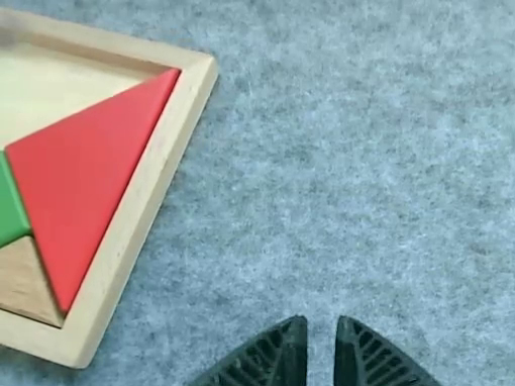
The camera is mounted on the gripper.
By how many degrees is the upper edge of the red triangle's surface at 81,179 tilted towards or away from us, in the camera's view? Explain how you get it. Normal (right, down, forward): x=-0.17, y=-0.39, z=-0.91
Result: Away by 27°
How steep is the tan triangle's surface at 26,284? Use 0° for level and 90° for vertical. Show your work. Normal (right, down, forward): x=-0.20, y=-0.35, z=-0.91
Up: x=-0.19, y=-0.39, z=-0.90
Result: 3°
